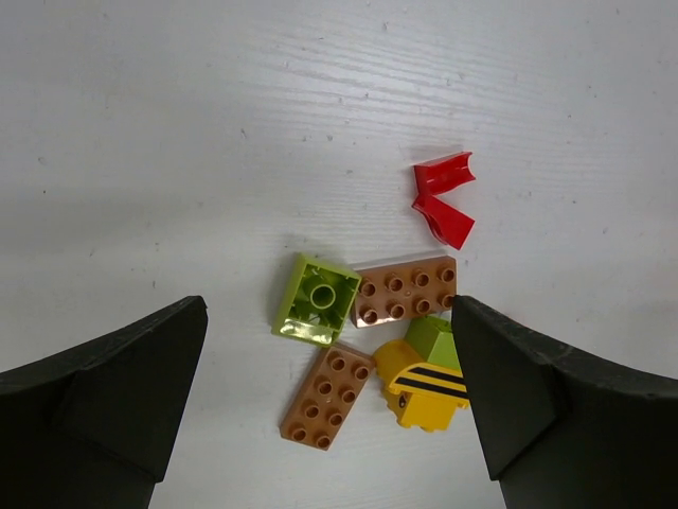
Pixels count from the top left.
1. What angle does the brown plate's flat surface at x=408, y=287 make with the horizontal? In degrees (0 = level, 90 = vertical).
2 deg
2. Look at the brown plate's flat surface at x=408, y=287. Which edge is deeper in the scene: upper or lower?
The lower edge
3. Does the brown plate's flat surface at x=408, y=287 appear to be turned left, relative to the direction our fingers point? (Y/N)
N
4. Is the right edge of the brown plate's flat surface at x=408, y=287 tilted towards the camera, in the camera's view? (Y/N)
N
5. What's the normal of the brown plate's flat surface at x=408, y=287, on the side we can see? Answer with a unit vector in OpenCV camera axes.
x=0.24, y=0.20, z=-0.95
